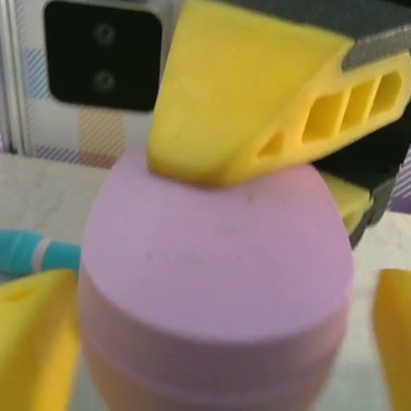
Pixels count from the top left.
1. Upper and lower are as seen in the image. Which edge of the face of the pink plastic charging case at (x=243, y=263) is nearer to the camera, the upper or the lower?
Lower
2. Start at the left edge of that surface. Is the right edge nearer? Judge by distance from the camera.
No
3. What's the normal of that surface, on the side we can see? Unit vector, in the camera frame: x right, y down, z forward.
(0.08, -0.74, -0.67)
